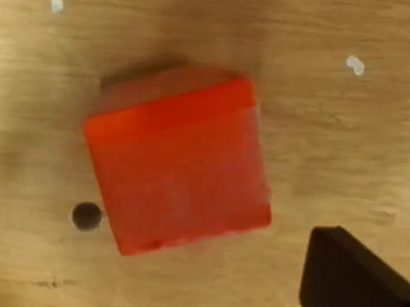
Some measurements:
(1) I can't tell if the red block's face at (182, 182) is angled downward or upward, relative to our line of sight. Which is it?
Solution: Down
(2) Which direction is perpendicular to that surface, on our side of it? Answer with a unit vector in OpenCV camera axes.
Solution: x=0.13, y=0.29, z=-0.95
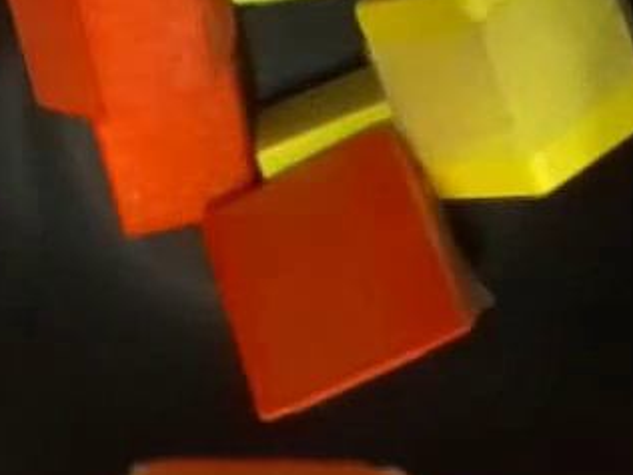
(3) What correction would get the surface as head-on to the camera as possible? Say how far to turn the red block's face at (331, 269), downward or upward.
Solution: 0°
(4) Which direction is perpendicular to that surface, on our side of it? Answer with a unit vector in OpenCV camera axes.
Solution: x=-0.32, y=-0.02, z=-0.95
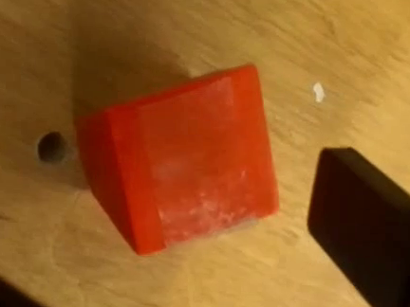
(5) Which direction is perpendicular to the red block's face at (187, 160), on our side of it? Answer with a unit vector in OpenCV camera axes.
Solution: x=0.43, y=0.25, z=-0.87
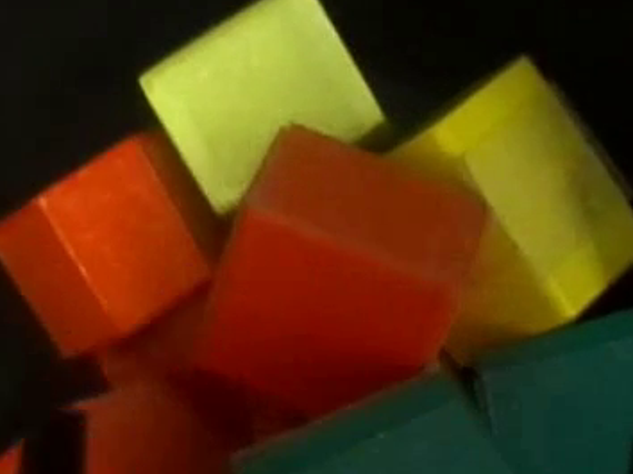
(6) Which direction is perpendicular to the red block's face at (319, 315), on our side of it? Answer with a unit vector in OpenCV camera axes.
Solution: x=-0.17, y=0.44, z=-0.88
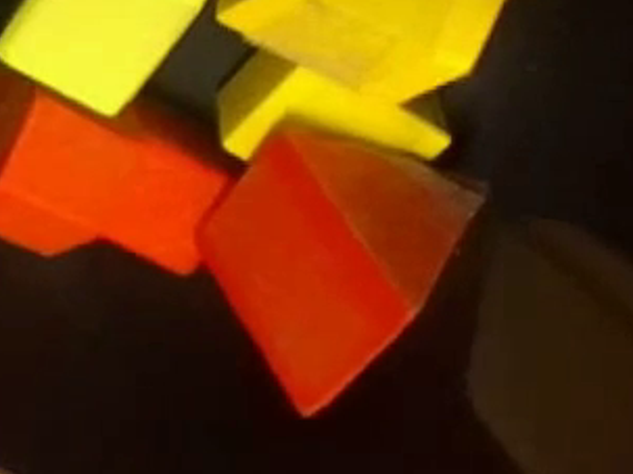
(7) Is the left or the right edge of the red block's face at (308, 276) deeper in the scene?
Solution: Left
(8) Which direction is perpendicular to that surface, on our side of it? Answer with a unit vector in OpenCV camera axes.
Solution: x=-0.76, y=0.02, z=-0.64
